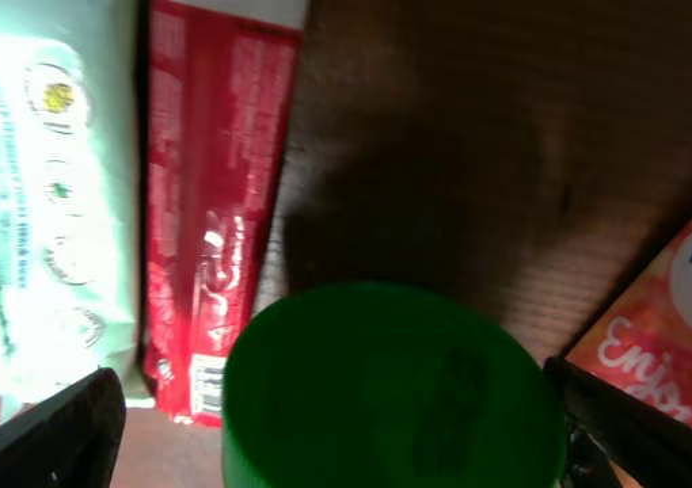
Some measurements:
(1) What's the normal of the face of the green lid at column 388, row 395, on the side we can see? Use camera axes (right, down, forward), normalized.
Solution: x=0.13, y=-0.81, z=-0.57
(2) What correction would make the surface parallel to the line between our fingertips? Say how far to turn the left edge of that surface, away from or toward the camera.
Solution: turn it away from the camera by 5 degrees
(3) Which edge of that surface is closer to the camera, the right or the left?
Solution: left
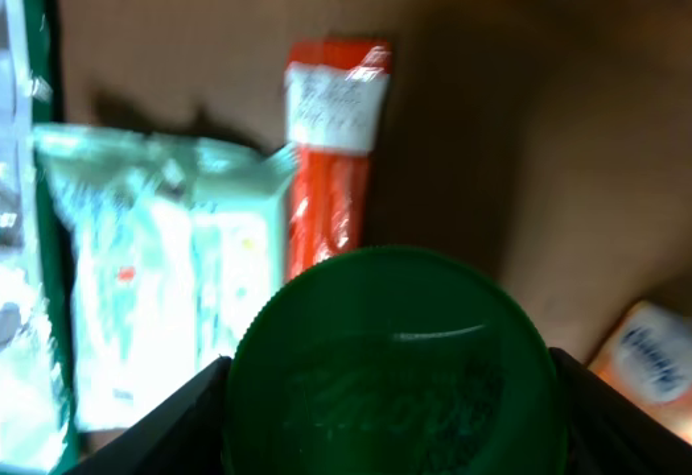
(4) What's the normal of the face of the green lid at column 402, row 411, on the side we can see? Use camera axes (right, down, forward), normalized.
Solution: x=-0.07, y=-0.29, z=-0.96
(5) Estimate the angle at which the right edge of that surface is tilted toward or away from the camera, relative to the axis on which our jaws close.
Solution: away by 1 degree
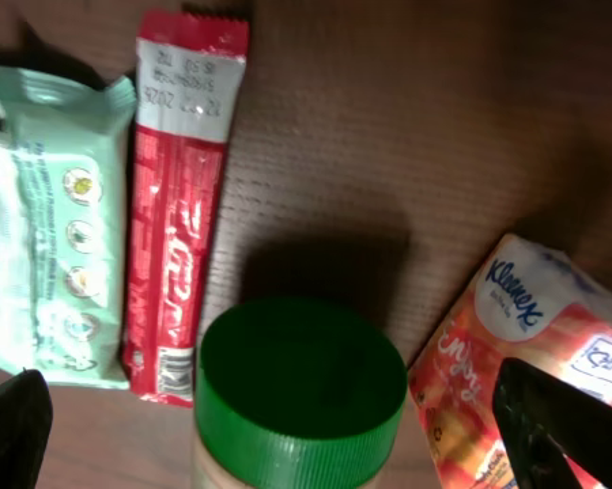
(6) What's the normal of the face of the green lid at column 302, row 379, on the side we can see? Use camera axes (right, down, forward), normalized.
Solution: x=0.15, y=-0.88, z=-0.45
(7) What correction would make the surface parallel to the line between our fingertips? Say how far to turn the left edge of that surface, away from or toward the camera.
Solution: turn it away from the camera by 6 degrees
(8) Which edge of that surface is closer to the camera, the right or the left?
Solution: left
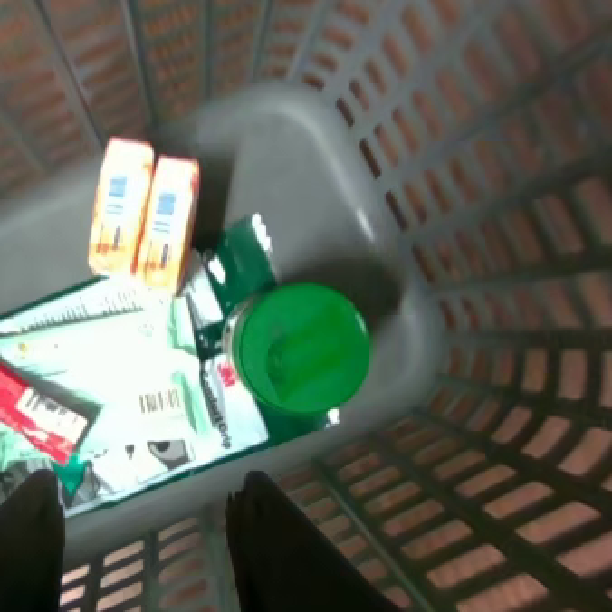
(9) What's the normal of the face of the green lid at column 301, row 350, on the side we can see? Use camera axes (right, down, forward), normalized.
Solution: x=0.20, y=-0.07, z=-0.98
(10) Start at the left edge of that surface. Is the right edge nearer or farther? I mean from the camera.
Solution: farther
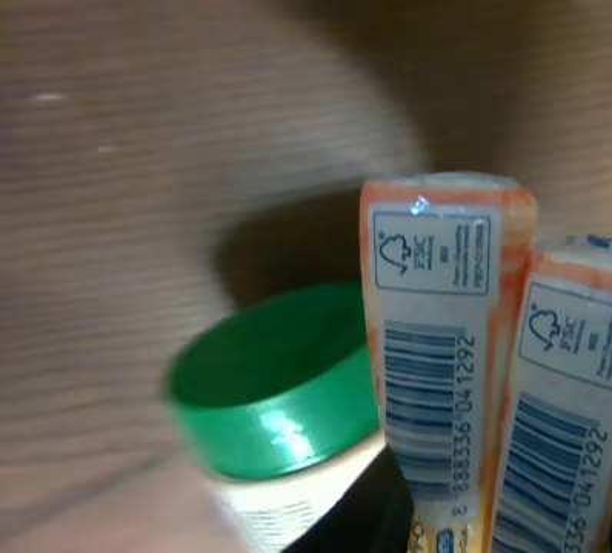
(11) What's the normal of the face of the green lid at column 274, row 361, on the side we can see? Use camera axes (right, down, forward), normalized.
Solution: x=-0.39, y=-0.77, z=-0.50
